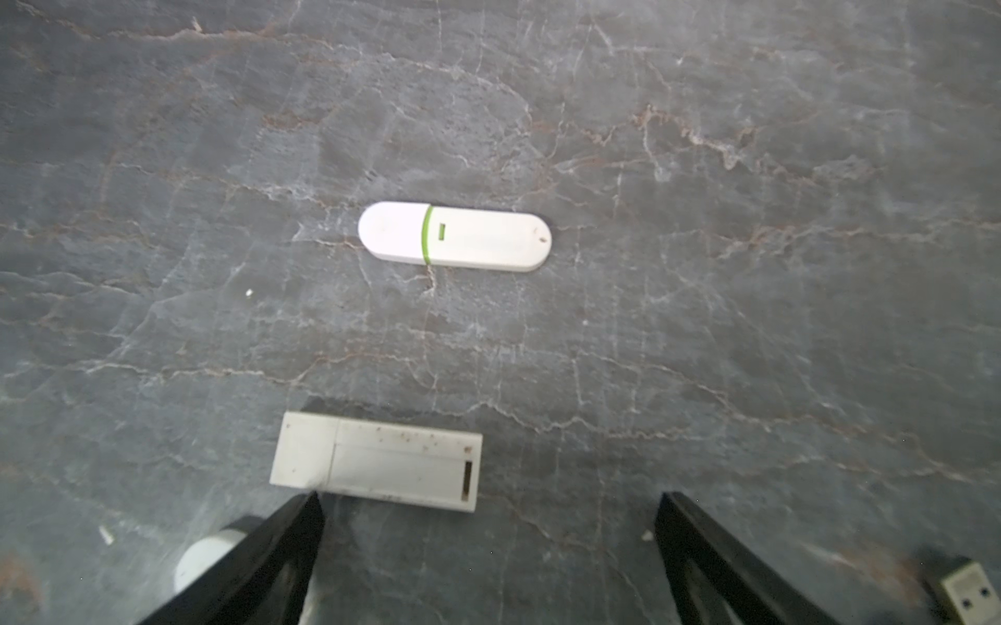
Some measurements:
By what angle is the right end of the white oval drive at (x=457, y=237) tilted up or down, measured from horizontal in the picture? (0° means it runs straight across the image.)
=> 5° down.
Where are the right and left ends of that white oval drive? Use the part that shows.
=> (x=551, y=246) and (x=358, y=228)
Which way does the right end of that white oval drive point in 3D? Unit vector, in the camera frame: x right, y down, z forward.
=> [1.00, 0.09, 0.03]
